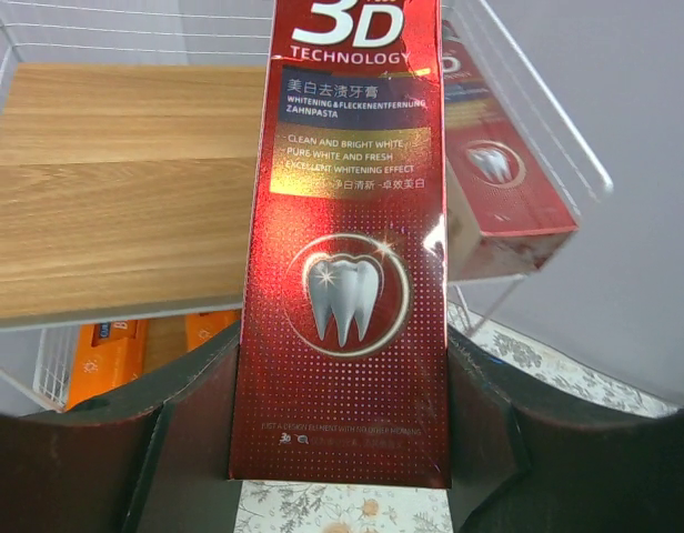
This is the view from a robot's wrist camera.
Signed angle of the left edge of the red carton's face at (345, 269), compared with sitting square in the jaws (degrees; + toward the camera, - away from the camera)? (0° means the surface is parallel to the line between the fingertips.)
0
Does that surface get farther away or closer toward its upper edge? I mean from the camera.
Farther away
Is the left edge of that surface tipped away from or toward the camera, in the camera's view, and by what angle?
0 deg
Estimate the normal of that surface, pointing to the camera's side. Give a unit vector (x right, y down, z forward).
[-0.02, -0.30, -0.95]
